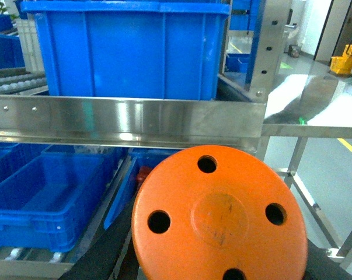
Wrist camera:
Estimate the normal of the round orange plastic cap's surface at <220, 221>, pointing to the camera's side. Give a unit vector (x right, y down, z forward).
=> [0.02, -0.29, -0.96]
